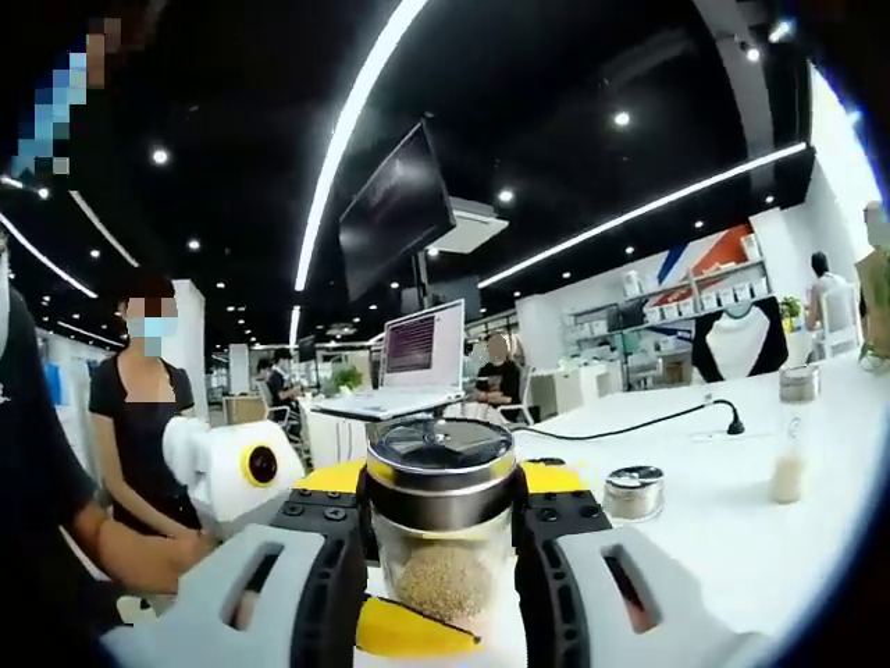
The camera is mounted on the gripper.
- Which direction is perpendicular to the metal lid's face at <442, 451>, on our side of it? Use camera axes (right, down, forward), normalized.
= x=0.03, y=-0.99, z=-0.10
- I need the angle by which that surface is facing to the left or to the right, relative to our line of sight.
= 3 deg right
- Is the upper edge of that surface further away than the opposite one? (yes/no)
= Yes
